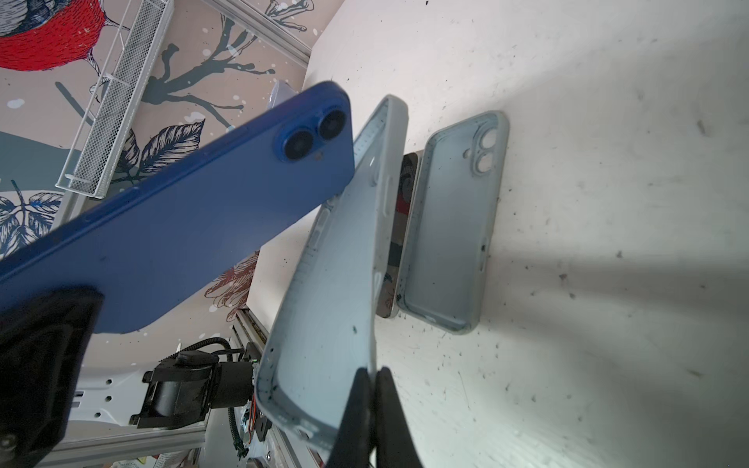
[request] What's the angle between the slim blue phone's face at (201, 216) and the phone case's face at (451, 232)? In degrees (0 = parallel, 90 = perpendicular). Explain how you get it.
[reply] Normal (right, down, forward): x=0.60, y=0.71, z=-0.37
Other normal: x=-0.79, y=-0.24, z=-0.56
Result: 64°
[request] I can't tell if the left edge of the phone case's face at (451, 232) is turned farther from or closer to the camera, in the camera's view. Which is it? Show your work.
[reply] Normal (right, down, forward): x=-0.79, y=-0.24, z=-0.56
Result: Farther
